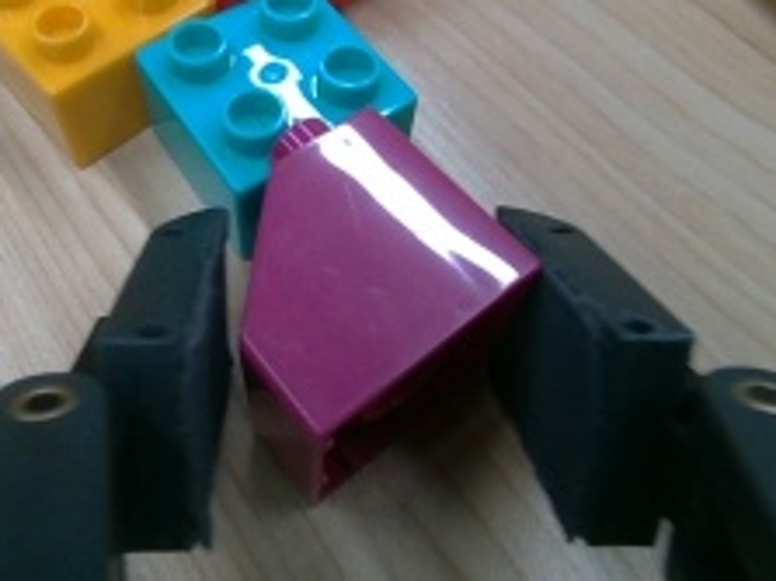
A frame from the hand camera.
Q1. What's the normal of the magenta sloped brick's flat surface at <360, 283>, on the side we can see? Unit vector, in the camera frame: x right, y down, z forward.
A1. (0.09, -0.47, -0.88)

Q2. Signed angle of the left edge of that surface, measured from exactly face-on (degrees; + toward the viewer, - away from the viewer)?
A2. 4

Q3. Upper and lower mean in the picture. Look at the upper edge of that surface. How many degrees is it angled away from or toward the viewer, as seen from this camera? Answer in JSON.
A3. {"direction": "away", "degrees": 28}

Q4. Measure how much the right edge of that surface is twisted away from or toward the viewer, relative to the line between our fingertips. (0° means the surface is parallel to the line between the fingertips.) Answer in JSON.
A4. {"direction": "toward", "degrees": 1}

